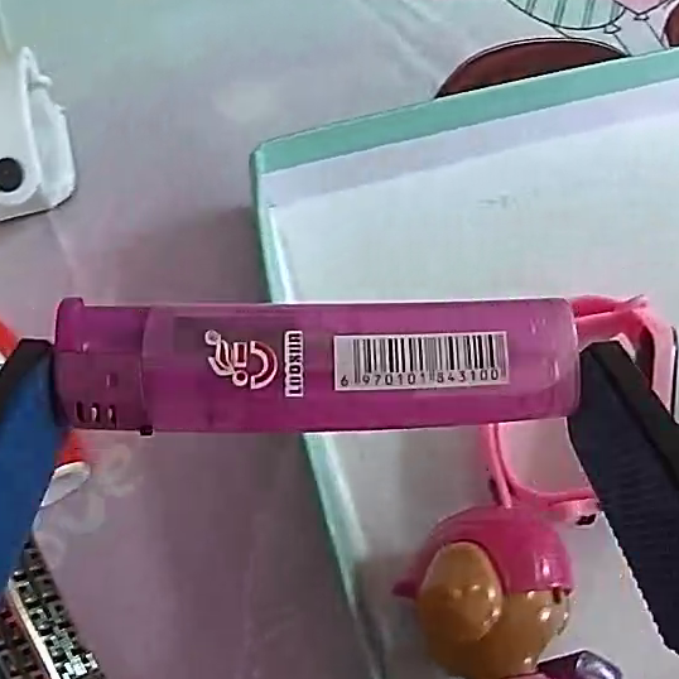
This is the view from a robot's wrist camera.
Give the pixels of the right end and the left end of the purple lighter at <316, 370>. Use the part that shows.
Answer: <578, 356> and <53, 367>
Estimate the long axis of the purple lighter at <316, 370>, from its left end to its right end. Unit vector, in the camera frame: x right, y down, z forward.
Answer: (1.00, -0.02, 0.08)
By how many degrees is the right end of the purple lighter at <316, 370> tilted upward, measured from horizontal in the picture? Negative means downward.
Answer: 1
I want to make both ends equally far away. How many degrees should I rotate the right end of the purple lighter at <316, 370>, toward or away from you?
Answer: turn it toward me by 3 deg
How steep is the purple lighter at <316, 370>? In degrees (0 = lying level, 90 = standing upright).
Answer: 1 deg
